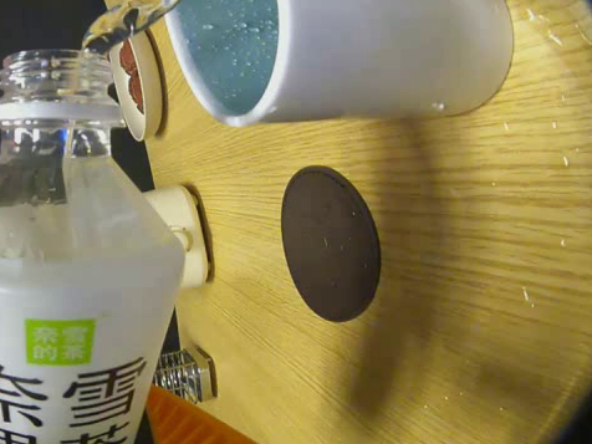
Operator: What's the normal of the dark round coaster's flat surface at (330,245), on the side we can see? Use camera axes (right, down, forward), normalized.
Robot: x=-0.84, y=0.15, z=-0.53
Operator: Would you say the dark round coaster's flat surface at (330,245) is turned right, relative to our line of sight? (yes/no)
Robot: no
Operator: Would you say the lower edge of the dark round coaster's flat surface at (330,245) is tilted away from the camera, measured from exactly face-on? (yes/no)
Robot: yes
